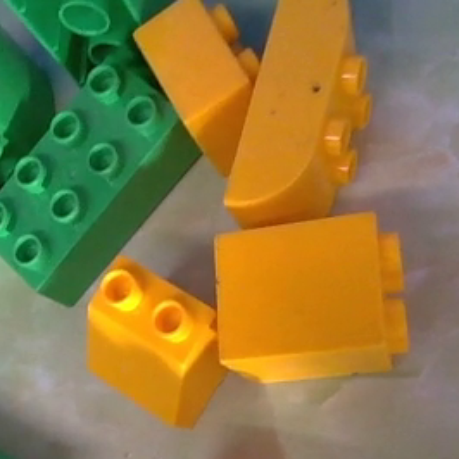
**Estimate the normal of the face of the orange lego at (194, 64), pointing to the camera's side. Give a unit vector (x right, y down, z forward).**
[-0.27, -0.35, -0.90]

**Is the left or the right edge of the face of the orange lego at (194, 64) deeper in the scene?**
left

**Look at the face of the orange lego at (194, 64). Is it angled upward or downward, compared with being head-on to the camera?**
up

